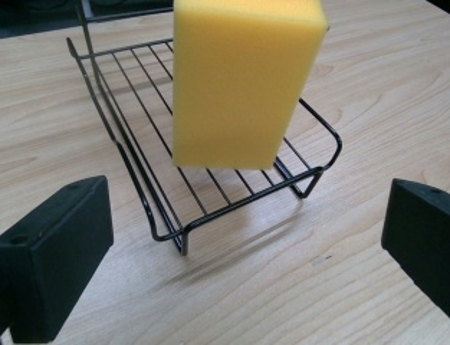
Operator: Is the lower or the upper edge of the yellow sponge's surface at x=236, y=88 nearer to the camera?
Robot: Upper
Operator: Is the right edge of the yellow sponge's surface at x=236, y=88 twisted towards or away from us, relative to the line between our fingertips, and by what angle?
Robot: Away by 2 degrees
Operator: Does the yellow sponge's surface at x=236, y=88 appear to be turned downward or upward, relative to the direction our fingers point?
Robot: Down
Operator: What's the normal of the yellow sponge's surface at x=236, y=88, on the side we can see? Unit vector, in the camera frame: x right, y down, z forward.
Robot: (0.05, 0.78, -0.62)
